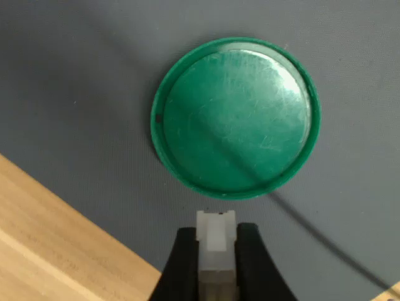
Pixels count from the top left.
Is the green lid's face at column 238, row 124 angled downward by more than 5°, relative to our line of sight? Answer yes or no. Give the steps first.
Normal (right, down, forward): [0.02, 0.36, -0.93]
Result: yes
